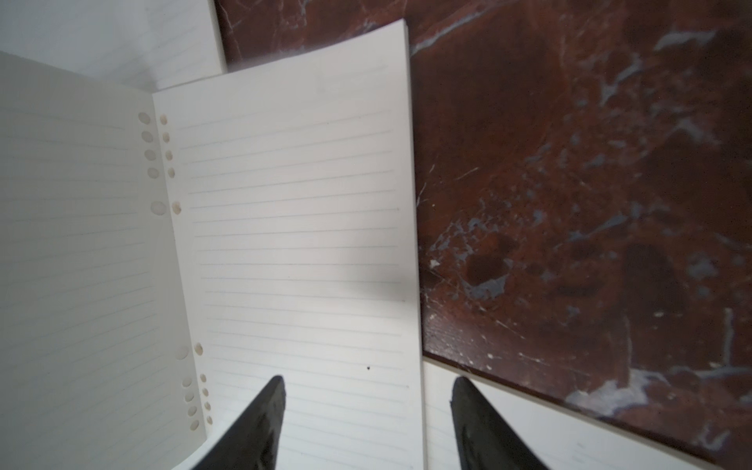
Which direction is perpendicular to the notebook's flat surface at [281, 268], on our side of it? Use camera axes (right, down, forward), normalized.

[-0.27, 0.13, -0.95]

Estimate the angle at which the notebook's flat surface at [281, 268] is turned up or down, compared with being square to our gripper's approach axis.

Up by 18 degrees.

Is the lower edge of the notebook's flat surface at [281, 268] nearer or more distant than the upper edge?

More distant.

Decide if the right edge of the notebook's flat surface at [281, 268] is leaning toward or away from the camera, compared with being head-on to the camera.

Toward.

